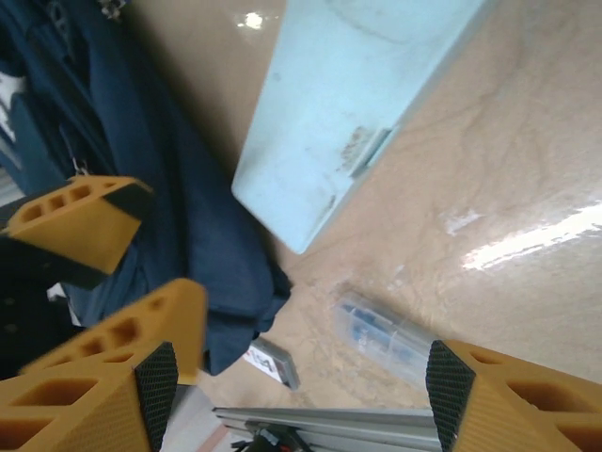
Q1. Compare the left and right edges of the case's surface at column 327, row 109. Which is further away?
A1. left

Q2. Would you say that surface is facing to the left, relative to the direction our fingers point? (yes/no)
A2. yes

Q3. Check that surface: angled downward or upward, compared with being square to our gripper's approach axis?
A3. down

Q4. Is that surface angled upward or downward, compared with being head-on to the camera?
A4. down

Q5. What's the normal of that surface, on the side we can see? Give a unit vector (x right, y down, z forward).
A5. (-0.62, 0.53, -0.58)

